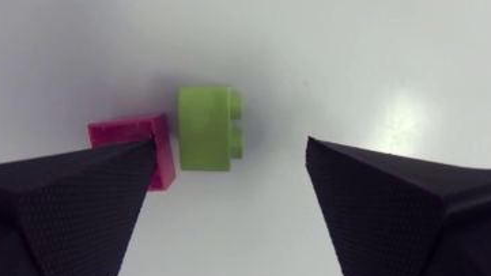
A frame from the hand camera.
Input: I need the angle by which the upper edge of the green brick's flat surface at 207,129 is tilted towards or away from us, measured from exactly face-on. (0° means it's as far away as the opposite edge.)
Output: 10° towards
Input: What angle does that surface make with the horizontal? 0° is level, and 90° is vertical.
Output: 1°
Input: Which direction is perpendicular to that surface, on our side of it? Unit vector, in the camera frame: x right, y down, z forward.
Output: [-0.03, 0.20, -0.98]
